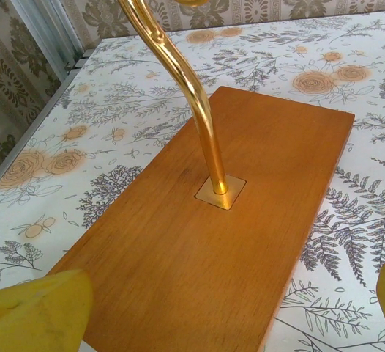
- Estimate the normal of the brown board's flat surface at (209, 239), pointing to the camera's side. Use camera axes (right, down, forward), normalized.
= (-0.19, -0.65, -0.74)
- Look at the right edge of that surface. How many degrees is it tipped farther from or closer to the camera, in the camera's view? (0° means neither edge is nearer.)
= Closer to the camera by 10°.
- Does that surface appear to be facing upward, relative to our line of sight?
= Yes.
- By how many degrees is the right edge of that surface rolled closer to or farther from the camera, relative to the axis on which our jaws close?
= Closer to the camera by 5°.
